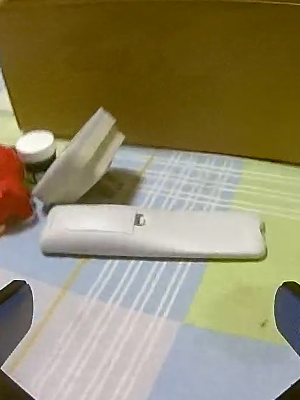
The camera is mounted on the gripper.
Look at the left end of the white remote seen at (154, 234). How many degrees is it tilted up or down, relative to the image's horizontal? 3° up
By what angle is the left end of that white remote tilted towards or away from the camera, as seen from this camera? 4° away
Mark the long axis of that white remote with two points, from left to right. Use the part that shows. (41, 227) and (266, 238)
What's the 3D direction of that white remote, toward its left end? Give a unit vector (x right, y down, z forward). [-1.00, -0.04, 0.08]
